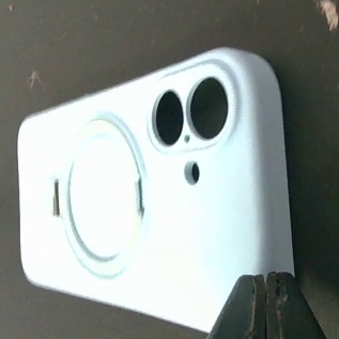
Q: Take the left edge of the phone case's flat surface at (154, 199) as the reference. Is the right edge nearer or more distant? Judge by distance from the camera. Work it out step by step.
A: Normal (right, down, forward): (-0.79, 0.02, -0.61)
Result: Nearer
